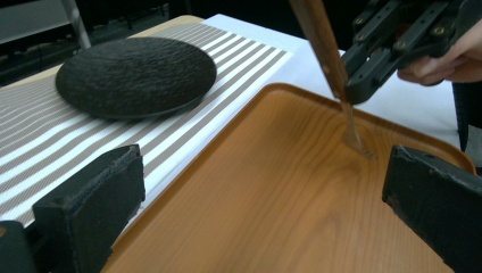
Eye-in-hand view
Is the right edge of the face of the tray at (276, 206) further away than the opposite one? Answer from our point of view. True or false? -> True
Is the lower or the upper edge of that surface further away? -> Upper
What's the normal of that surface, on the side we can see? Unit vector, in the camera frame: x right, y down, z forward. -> [0.08, -0.70, -0.70]
